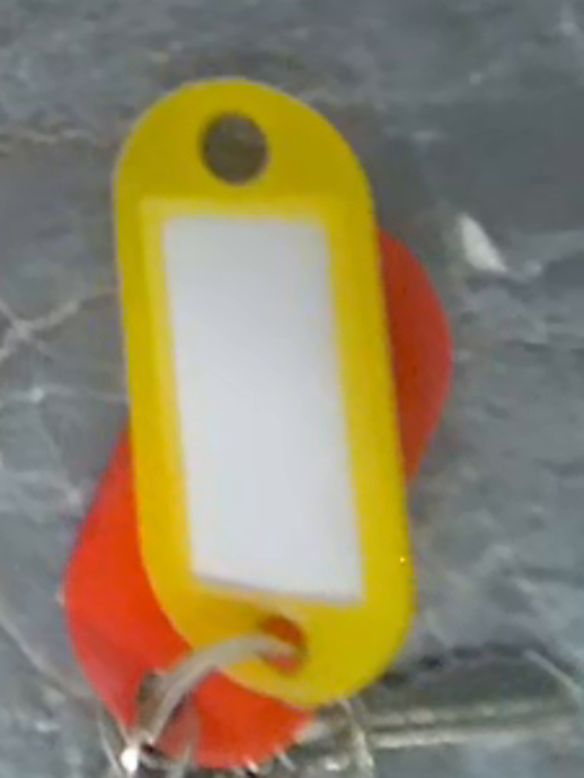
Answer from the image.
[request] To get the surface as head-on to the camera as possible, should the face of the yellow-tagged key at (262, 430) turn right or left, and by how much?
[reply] Turn it right by 8°.
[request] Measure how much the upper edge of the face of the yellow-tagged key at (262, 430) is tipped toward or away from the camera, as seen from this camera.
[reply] Toward the camera by 3°.
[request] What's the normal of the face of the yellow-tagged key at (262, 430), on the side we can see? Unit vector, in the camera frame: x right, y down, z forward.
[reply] (-0.12, 0.04, -0.99)
